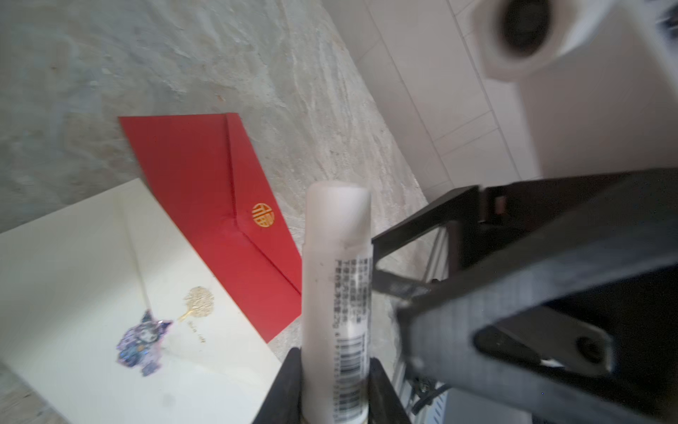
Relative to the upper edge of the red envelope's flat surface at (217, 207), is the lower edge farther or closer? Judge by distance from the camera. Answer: closer
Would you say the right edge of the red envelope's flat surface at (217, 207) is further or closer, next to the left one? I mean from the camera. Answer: further
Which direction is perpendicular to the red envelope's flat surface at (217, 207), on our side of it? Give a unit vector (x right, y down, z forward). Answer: (0.68, -0.30, -0.67)
